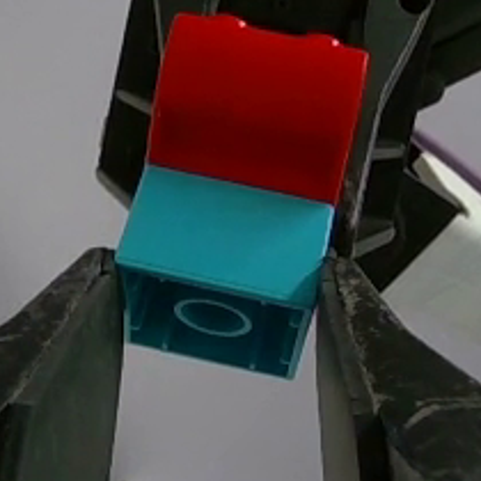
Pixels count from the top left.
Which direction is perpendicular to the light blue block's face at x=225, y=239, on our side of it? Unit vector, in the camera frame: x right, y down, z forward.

x=0.07, y=-0.50, z=-0.86

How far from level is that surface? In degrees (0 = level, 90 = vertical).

67 degrees.

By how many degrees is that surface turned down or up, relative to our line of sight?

30 degrees up.

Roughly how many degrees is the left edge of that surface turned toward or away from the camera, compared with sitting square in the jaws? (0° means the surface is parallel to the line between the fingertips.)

5 degrees toward.

